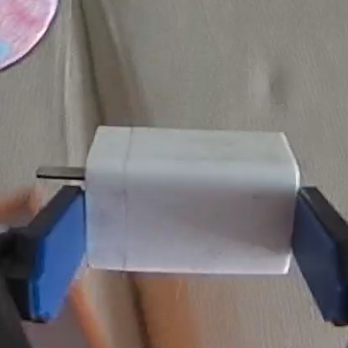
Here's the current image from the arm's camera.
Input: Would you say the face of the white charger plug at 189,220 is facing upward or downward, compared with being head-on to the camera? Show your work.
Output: Normal (right, down, forward): x=-0.01, y=0.36, z=-0.93
Result: Downward.
